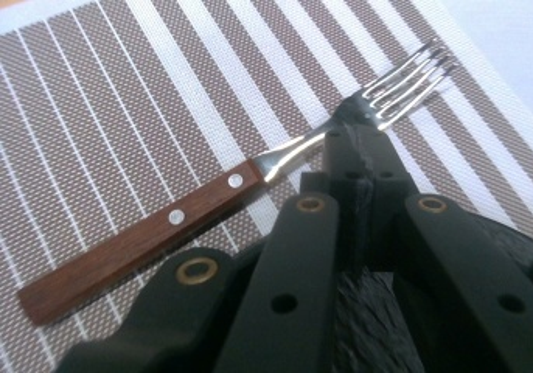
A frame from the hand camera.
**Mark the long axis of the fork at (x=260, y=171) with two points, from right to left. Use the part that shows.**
(x=451, y=57) and (x=25, y=313)

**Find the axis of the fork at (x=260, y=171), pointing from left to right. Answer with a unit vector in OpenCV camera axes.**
(0.83, -0.53, 0.18)

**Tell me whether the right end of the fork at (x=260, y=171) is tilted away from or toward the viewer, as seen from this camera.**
away

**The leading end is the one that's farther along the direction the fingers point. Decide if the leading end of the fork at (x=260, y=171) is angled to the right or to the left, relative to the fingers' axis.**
right

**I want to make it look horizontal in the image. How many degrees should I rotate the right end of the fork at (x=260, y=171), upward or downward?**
turn it down by 31°

